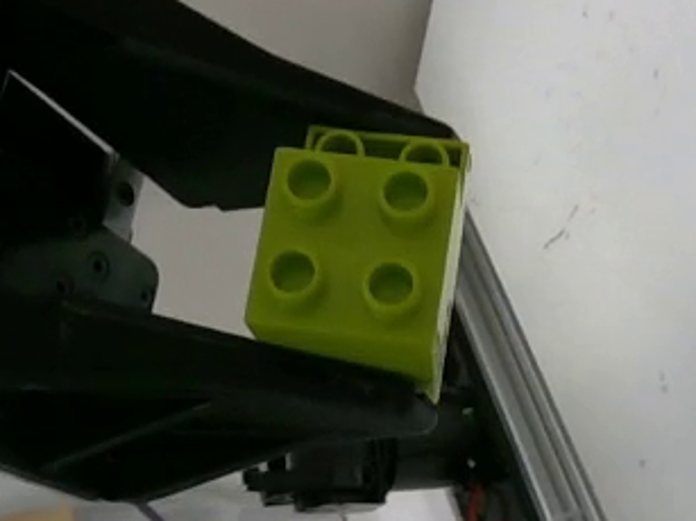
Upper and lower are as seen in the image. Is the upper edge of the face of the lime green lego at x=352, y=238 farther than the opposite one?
Yep.
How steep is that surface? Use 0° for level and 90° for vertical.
68 degrees.
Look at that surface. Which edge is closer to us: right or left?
The right edge.
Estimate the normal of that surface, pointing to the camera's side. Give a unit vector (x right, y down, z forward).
[-0.15, -0.37, -0.92]
